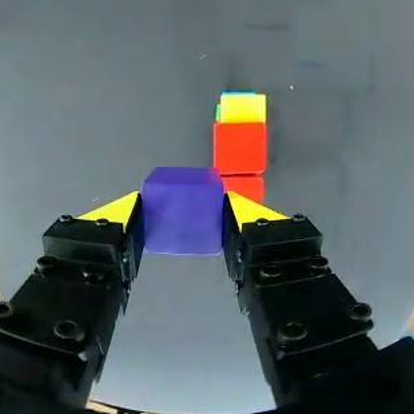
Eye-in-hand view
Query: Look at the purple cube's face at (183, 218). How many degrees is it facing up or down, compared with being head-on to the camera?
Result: 26 degrees down
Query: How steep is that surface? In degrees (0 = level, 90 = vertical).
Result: 5 degrees
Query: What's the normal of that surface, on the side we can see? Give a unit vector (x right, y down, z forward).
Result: x=0.05, y=0.40, z=-0.92
